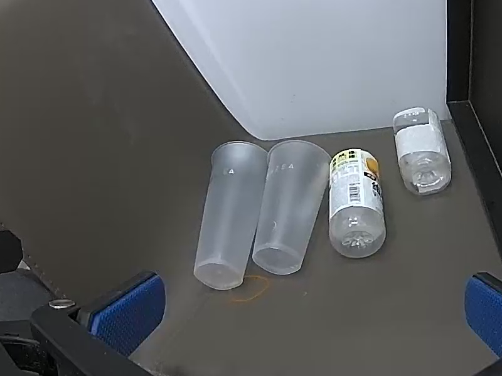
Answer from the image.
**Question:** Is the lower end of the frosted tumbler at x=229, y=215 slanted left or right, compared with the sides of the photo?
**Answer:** Left

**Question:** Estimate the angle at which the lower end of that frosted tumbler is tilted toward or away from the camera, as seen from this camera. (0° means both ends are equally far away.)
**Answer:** Toward the camera by 35 degrees

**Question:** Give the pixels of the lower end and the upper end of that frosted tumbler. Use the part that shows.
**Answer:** x=218, y=289 and x=240, y=141

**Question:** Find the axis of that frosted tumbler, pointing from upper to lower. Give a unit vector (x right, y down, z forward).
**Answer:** [-0.10, 0.78, -0.61]

